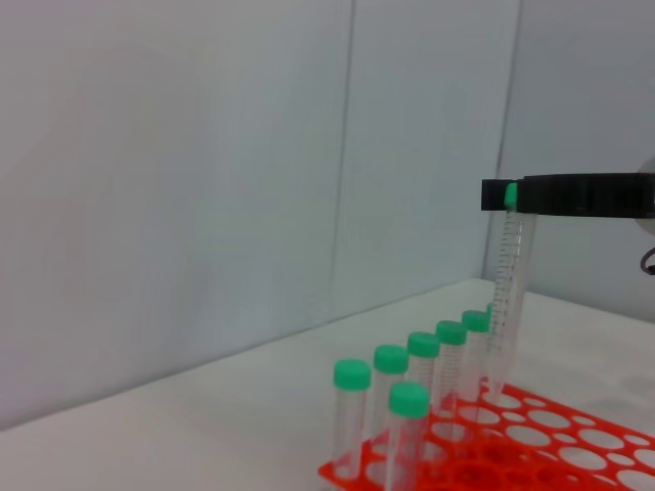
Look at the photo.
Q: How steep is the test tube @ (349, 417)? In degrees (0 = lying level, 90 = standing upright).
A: 87°
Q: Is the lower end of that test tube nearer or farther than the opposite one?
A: Farther
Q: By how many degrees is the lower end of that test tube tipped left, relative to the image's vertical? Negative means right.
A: 3
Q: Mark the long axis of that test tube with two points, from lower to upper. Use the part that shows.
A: (345, 478) and (352, 359)
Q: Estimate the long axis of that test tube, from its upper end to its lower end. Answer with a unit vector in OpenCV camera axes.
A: x=-0.04, y=0.97, z=0.25
